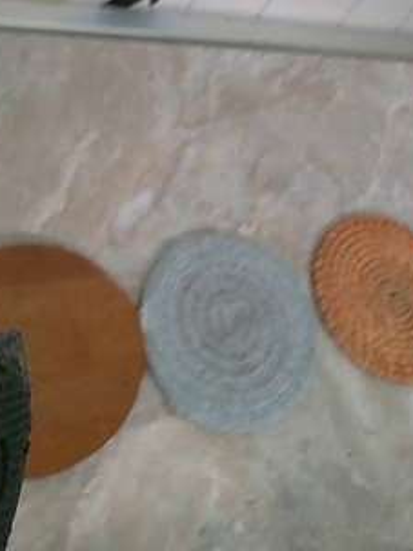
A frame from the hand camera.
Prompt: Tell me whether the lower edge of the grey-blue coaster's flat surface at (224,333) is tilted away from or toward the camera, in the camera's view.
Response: Toward the camera

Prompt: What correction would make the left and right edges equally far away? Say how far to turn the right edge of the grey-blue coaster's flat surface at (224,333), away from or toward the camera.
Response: Turn it 24° toward the camera

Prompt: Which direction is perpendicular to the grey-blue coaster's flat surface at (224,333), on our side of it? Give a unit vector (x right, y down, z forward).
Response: (0.36, -0.35, -0.86)

